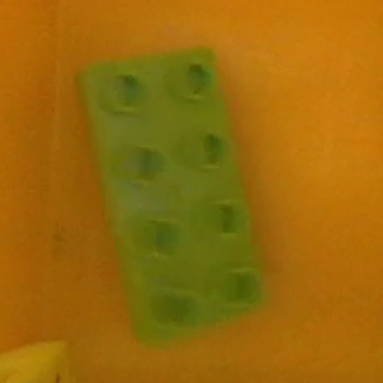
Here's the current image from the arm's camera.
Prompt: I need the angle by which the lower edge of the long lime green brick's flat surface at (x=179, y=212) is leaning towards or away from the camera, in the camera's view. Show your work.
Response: Normal (right, down, forward): [-0.01, 0.02, -1.00]
Result: away by 3 degrees

